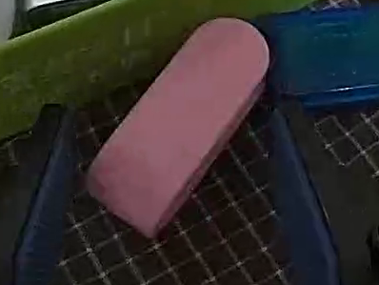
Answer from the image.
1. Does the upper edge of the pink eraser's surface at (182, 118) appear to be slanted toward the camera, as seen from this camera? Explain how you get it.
Normal (right, down, forward): x=0.04, y=-0.20, z=-0.98
Result: no
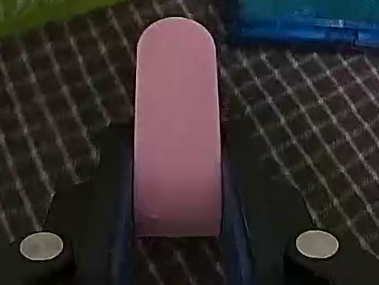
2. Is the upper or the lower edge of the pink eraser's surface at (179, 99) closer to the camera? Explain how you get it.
Normal (right, down, forward): x=-0.01, y=-0.34, z=-0.94
Result: lower
